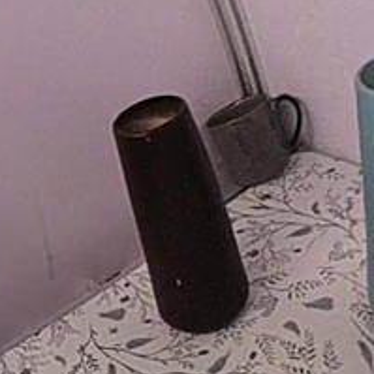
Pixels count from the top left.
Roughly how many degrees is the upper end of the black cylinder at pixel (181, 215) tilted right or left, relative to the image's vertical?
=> 18° left.
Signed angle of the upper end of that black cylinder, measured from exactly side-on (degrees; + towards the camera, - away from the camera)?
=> 30
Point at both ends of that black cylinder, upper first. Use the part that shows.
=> (141, 103) and (213, 330)
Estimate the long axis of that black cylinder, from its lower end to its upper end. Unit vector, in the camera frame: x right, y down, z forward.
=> (-0.29, -0.84, -0.46)
